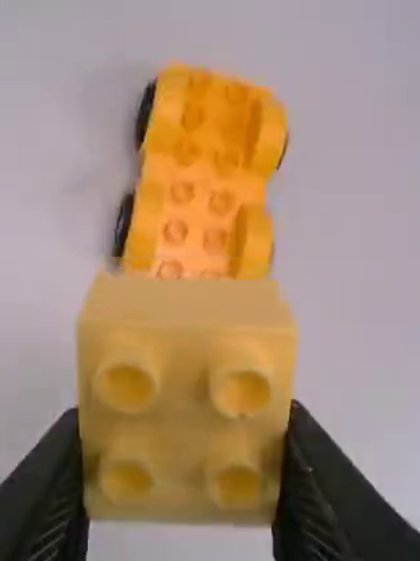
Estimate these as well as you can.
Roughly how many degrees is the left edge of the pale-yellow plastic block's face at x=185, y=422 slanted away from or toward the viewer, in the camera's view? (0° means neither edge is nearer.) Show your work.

Normal (right, down, forward): [0.08, 0.30, -0.95]
Result: Toward the viewer by 2°

